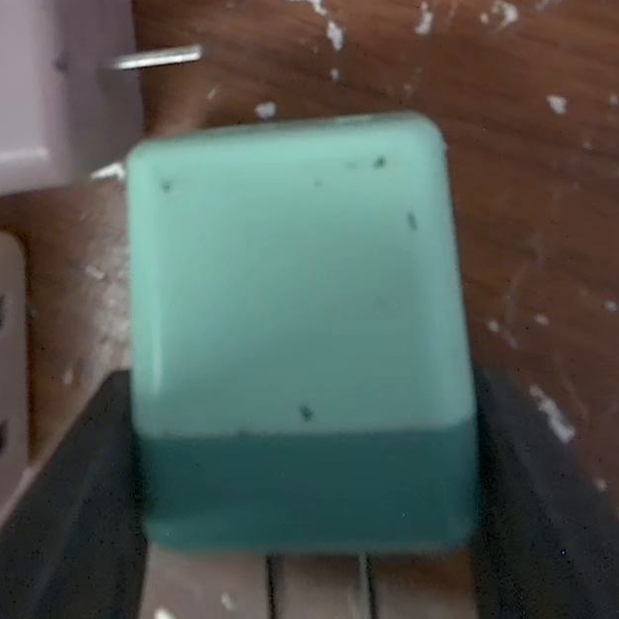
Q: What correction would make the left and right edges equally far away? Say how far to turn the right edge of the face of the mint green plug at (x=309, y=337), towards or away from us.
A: Turn it away from us by 4°.
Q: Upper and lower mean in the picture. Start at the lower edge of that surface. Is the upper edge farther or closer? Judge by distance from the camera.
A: Closer.
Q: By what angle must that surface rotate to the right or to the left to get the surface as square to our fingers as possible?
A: Turn it to the right by 7°.
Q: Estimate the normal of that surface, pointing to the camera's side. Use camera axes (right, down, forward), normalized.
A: (-0.07, 0.24, -0.97)
